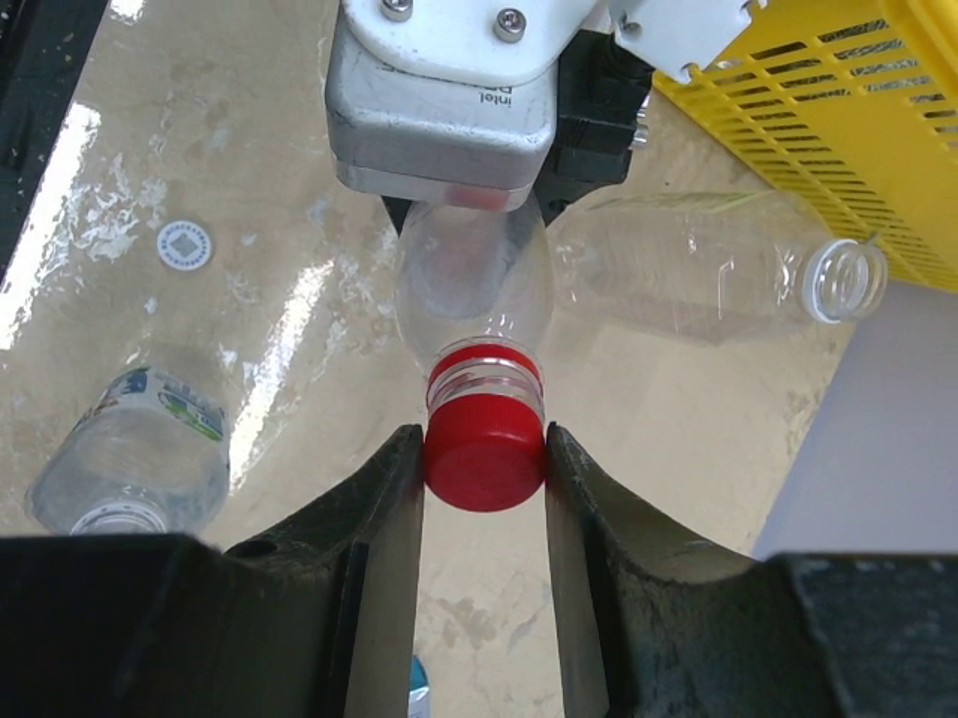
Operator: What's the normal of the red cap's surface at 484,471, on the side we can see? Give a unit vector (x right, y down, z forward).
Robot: (0.04, 0.62, -0.78)
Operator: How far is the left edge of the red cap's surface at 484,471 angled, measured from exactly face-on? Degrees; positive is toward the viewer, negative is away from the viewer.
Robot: 4
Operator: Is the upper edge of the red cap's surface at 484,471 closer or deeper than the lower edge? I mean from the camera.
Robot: Closer
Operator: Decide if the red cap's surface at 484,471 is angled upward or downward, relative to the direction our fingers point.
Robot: Upward
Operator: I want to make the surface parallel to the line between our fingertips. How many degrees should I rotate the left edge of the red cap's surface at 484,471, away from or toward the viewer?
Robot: Turn it away from the viewer by 3 deg
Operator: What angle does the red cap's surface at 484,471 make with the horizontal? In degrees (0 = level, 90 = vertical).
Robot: 32 deg
